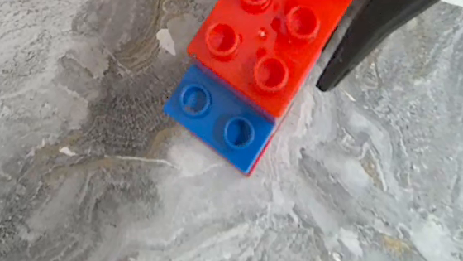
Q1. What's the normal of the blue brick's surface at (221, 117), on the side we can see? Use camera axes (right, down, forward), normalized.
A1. x=-0.07, y=-0.10, z=-0.99

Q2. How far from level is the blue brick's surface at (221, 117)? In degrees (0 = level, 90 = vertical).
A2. 1°

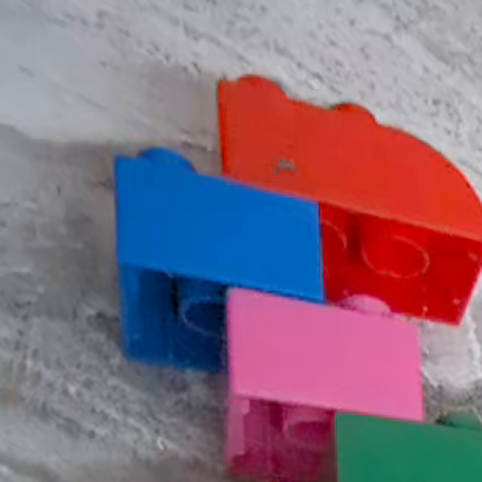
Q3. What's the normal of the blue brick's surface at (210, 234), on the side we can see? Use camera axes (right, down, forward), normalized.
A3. x=0.10, y=-0.50, z=-0.86

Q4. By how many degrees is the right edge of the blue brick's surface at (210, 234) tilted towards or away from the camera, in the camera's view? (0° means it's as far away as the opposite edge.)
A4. 6° away

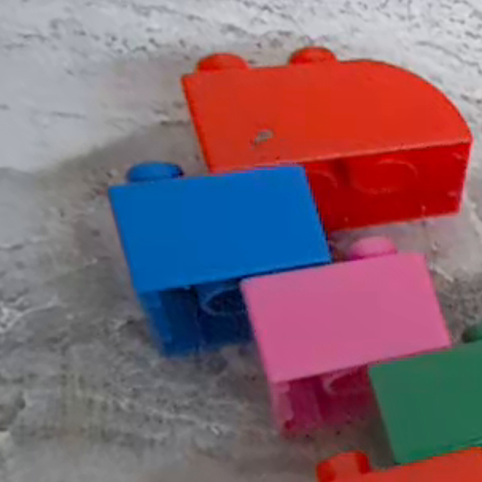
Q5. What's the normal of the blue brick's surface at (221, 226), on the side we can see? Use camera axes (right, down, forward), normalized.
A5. x=-0.07, y=-0.43, z=-0.90

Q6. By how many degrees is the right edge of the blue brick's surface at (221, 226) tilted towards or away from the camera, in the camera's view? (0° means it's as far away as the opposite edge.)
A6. 5° towards

